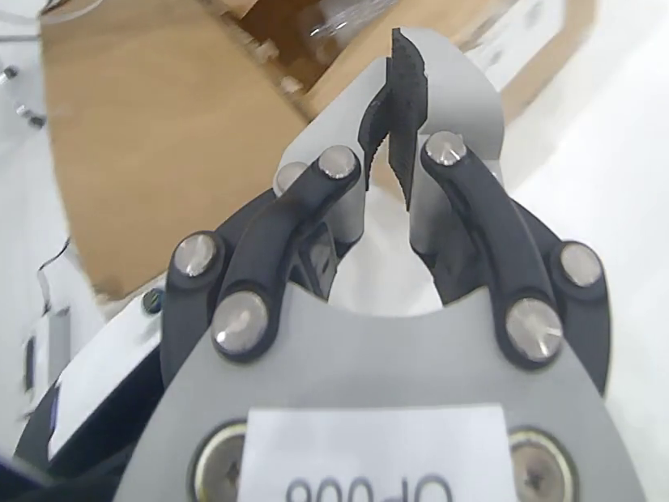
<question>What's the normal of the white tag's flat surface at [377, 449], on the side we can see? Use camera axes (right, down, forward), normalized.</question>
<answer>[-0.10, -0.42, -0.90]</answer>
